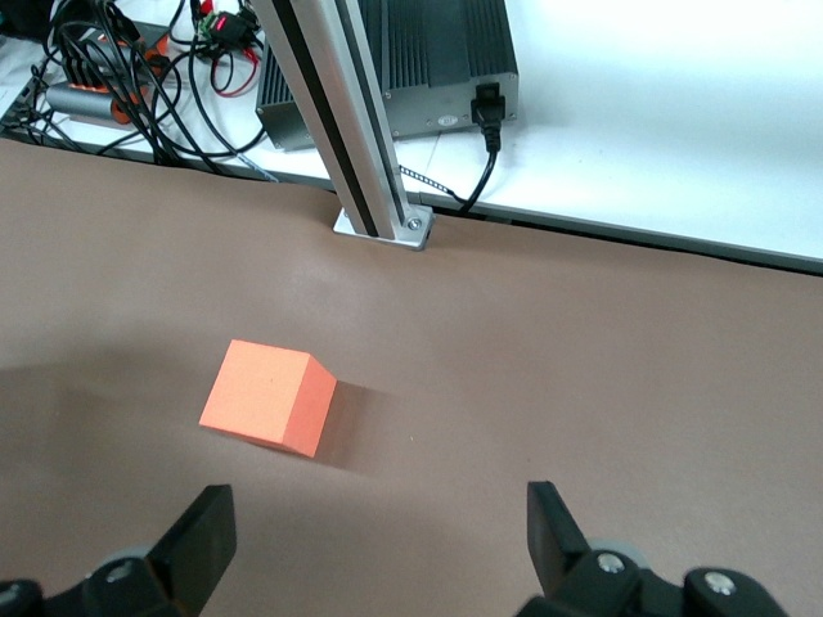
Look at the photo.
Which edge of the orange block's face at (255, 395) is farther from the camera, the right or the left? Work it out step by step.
Normal (right, down, forward): (-0.16, -0.41, -0.90)
Result: Left
